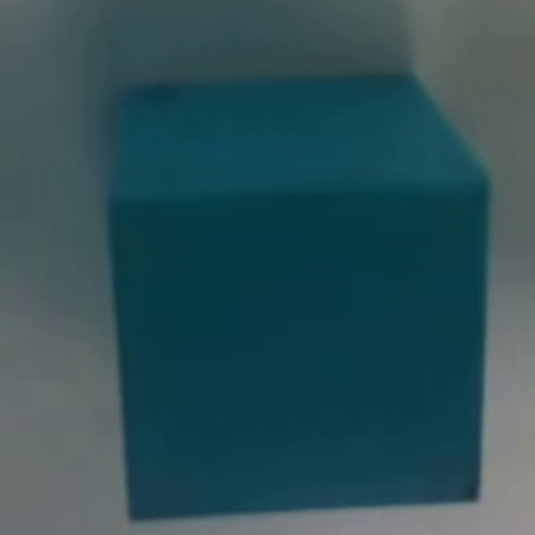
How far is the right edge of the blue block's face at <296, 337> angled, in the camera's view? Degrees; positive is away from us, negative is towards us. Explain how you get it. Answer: Normal (right, down, forward): [0.06, 0.37, -0.93]
Result: 6
